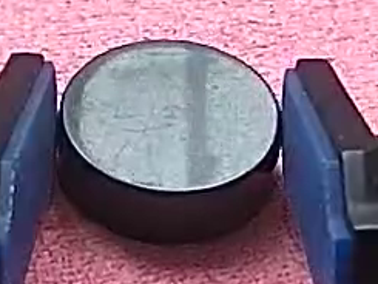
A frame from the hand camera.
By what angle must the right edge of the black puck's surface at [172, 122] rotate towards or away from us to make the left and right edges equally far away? Turn it 5° towards us
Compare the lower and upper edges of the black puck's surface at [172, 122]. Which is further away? Upper
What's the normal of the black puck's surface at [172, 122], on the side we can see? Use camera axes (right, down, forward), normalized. [0.09, -0.44, -0.89]
